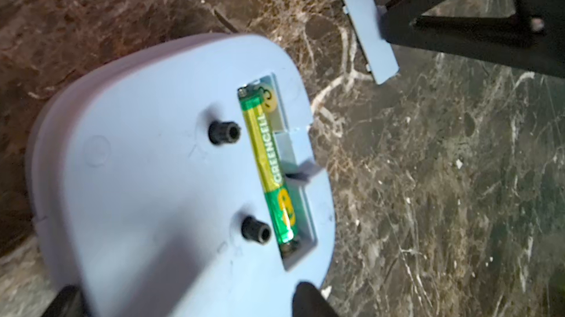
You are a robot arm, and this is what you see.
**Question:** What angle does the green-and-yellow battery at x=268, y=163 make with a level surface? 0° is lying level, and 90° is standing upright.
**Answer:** 2 degrees.

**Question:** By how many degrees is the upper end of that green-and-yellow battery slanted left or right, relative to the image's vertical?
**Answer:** Left by 16 degrees.

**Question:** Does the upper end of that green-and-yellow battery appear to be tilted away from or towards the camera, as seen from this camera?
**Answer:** Towards the camera.

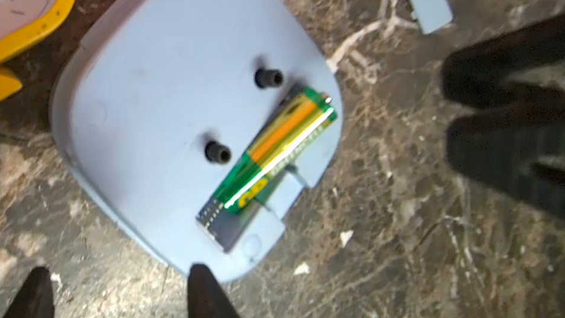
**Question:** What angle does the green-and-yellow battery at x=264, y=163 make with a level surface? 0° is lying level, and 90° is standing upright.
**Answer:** 9 degrees.

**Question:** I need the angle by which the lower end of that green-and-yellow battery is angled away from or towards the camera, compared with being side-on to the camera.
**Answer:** Towards the camera by 8 degrees.

